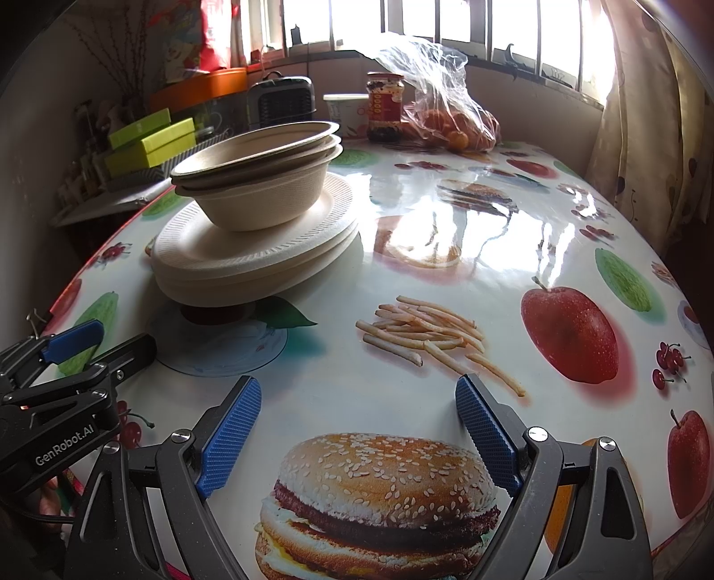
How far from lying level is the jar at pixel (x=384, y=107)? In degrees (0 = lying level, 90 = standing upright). 87°.
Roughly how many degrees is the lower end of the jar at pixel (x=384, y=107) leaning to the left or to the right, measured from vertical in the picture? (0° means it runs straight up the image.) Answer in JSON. {"direction": "left", "degrees": 4}
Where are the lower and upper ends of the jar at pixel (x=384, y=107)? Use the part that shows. (x=382, y=142) and (x=386, y=72)
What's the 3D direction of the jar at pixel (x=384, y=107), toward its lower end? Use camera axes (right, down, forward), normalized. [-0.03, 0.72, 0.69]
